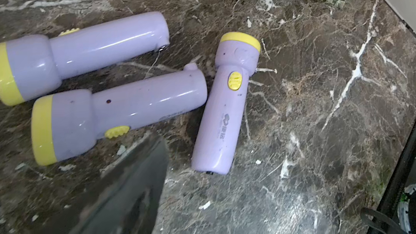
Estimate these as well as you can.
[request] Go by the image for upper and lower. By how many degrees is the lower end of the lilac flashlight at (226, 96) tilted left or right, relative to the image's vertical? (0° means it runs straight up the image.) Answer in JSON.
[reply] {"direction": "left", "degrees": 12}
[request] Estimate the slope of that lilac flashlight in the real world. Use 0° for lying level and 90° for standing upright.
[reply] 4°
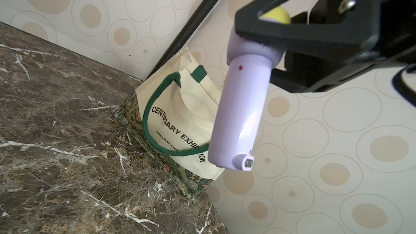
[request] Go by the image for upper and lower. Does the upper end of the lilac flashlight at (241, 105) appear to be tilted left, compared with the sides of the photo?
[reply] no
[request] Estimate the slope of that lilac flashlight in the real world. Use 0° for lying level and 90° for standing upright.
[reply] 47°
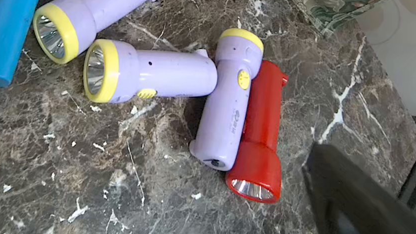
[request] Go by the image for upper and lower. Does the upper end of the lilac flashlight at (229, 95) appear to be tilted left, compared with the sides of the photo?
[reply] no
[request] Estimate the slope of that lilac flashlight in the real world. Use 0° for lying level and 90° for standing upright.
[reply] 4°
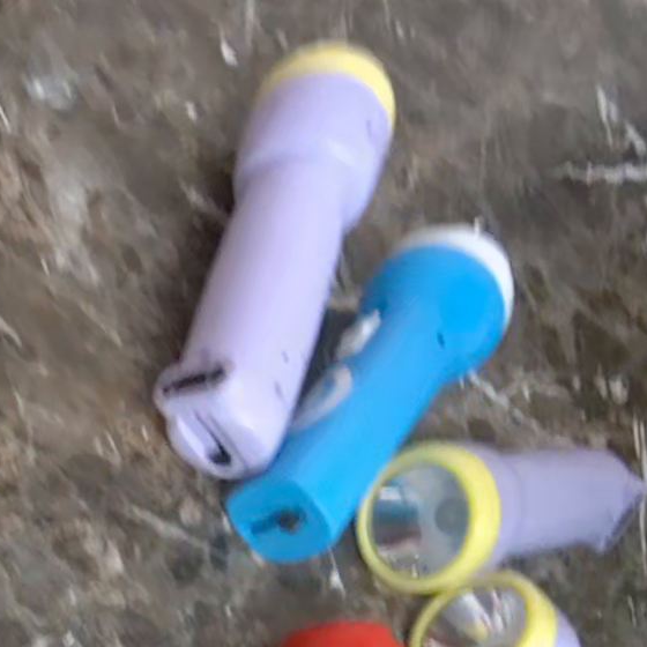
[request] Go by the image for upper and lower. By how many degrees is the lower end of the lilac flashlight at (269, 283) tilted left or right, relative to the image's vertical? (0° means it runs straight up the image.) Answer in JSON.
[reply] {"direction": "left", "degrees": 16}
